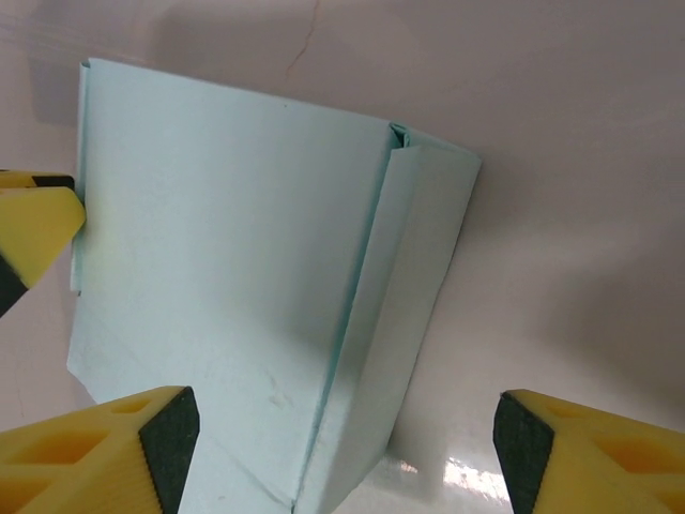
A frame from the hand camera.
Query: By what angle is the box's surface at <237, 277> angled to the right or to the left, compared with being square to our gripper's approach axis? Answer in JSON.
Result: {"direction": "left", "degrees": 39}
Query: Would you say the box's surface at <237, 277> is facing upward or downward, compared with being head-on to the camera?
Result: Down
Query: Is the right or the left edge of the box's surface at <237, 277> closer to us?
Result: The right edge
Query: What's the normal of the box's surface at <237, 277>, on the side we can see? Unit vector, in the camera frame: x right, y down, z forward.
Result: [-0.60, 0.08, -0.79]
